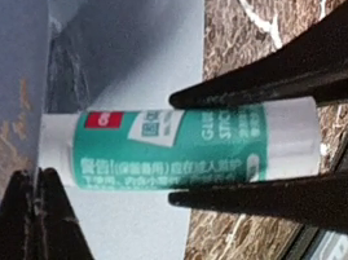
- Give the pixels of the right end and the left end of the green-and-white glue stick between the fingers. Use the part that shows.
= column 320, row 138 and column 40, row 148
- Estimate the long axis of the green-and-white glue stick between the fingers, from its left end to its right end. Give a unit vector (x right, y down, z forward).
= (0.99, -0.02, -0.11)
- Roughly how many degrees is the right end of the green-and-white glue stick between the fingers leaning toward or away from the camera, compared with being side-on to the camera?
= 6° toward.
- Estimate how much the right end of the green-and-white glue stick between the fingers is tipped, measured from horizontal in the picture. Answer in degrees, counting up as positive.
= 2
